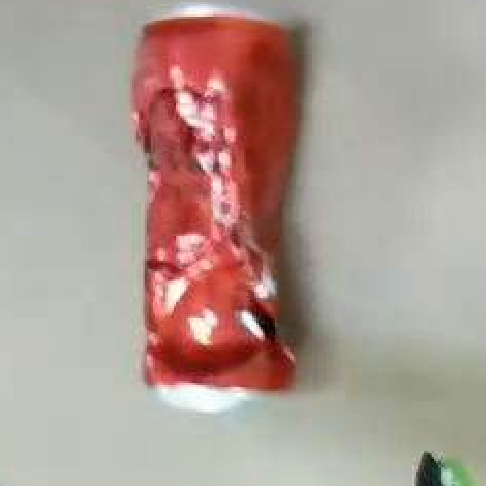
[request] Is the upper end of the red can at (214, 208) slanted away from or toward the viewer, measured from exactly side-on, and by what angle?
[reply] 1 degree toward
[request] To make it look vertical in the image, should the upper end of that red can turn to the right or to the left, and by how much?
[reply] turn it 1 degree right
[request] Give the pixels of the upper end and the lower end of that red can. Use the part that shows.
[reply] (209, 6) and (218, 410)
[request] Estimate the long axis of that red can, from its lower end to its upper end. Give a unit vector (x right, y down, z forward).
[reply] [-0.02, -1.00, -0.07]
